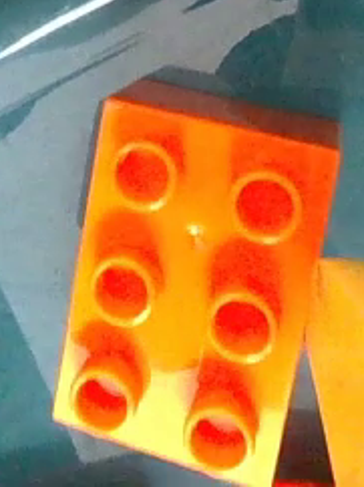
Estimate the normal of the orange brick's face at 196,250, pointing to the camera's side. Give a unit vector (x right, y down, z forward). x=-0.20, y=0.33, z=-0.92
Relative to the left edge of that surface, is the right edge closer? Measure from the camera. yes
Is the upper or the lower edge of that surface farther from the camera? lower
